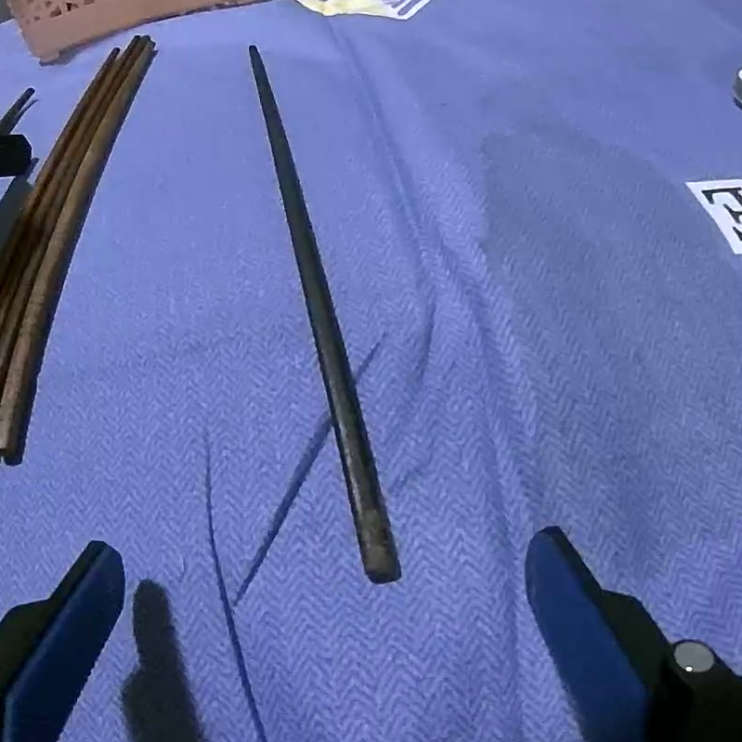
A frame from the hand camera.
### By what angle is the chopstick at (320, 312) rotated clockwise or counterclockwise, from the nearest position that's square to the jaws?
counterclockwise by 15 deg

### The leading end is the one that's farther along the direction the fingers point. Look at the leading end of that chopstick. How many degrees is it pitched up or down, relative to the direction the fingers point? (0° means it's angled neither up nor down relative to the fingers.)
up by 45 deg

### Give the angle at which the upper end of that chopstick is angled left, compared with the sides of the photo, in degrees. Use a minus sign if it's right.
14

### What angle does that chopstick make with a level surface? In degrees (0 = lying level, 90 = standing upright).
1 deg

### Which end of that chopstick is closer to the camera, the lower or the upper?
the lower end

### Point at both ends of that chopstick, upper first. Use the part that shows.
(253, 45) and (385, 583)

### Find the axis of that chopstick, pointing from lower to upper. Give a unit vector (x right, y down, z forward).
[-0.23, -0.83, 0.52]

